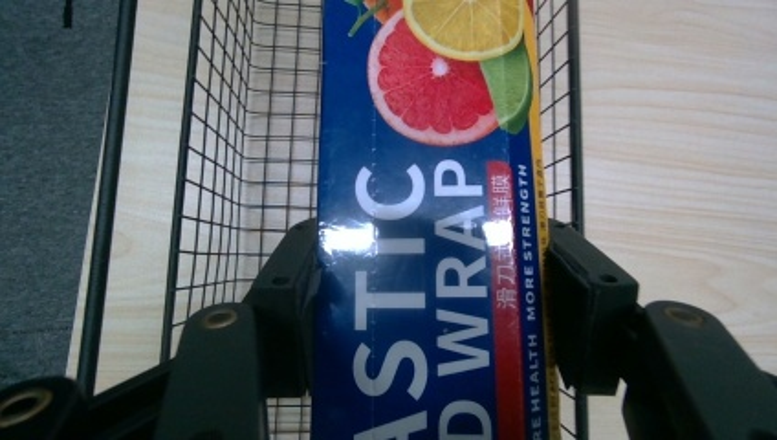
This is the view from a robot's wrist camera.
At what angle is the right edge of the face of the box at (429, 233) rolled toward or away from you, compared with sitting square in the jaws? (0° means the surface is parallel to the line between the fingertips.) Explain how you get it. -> Normal (right, down, forward): [0.01, -0.17, -0.99]
Line between the fingertips: [1.00, 0.00, 0.00]
Result: Away by 1 deg.
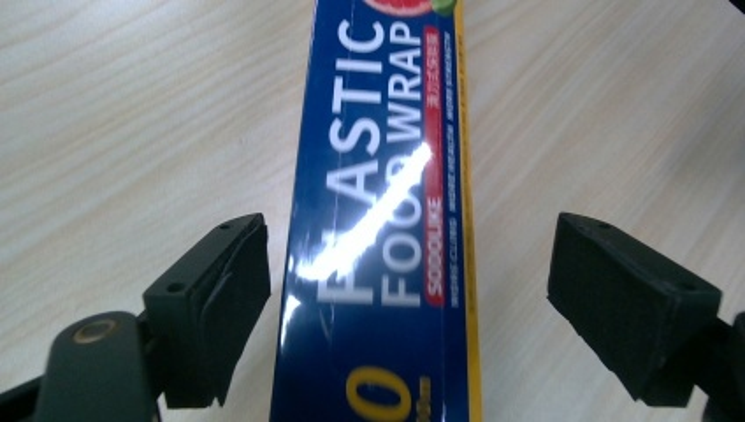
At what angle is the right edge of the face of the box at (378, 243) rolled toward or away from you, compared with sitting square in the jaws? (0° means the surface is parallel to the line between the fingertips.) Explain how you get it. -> Normal (right, down, forward): [0.10, -0.30, -0.95]
Line between the fingertips: [1.00, 0.00, 0.00]
Result: Away by 5 deg.
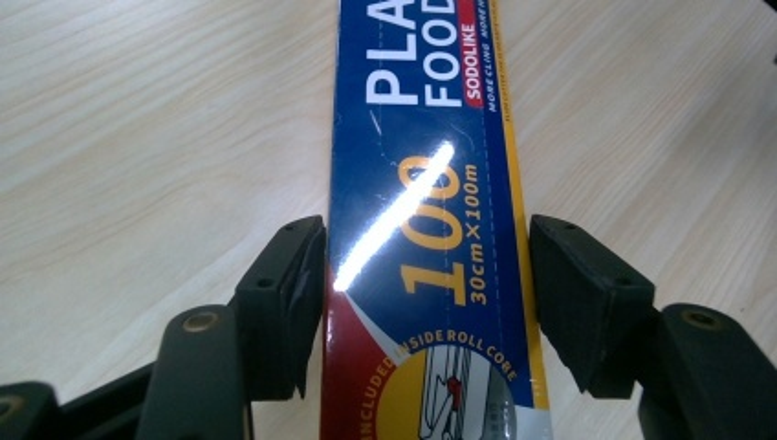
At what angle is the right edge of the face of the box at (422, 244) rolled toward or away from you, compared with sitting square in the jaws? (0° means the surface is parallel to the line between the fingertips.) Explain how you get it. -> Normal (right, down, forward): [0.01, -0.39, -0.92]
Line between the fingertips: [1.00, 0.00, 0.00]
Result: 0 deg.
